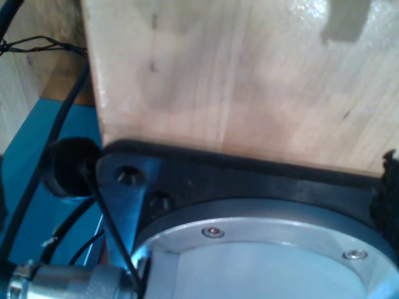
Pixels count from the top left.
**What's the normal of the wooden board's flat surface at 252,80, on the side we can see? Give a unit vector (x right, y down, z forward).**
[-0.11, 0.71, -0.70]

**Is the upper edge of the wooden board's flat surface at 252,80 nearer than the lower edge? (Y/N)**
Y

